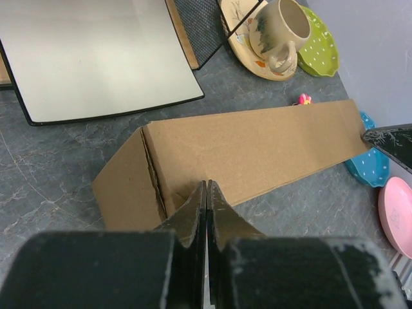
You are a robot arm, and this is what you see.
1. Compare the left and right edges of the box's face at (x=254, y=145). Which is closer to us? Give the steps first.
Normal (right, down, forward): x=0.52, y=-0.27, z=-0.81
Result: Left.
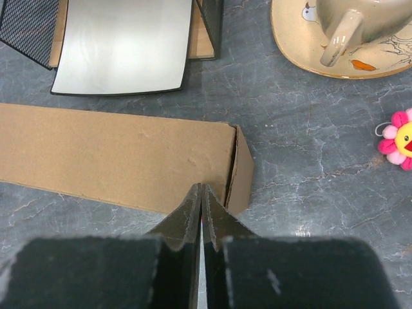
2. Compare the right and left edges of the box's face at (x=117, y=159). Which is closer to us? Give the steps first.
Normal (right, down, forward): x=-0.21, y=-0.18, z=-0.96
Result: Right.
